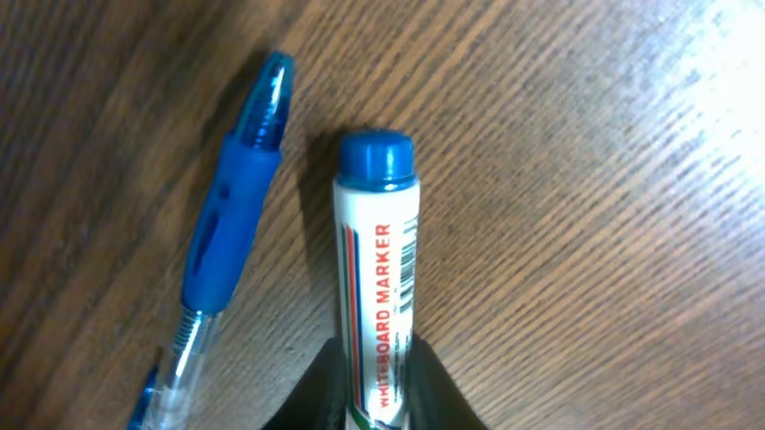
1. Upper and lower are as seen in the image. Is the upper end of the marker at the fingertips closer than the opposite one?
Yes
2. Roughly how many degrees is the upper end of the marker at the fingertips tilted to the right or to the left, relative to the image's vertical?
0 degrees
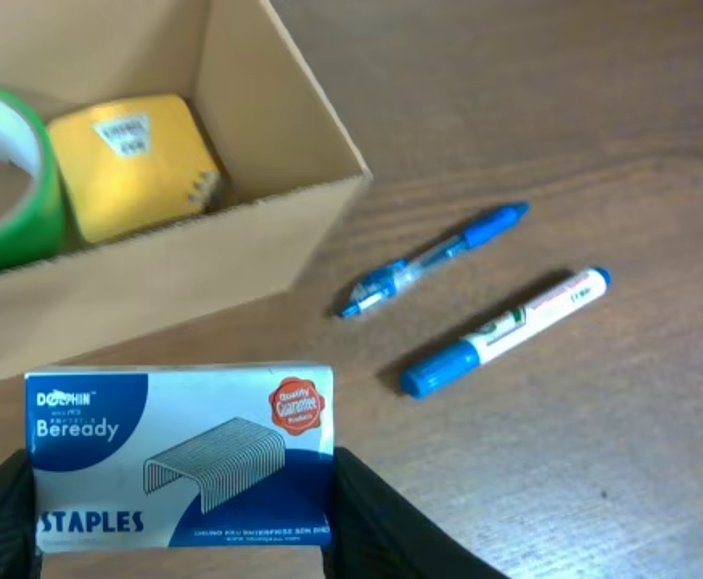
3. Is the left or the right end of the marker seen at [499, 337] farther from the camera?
Right
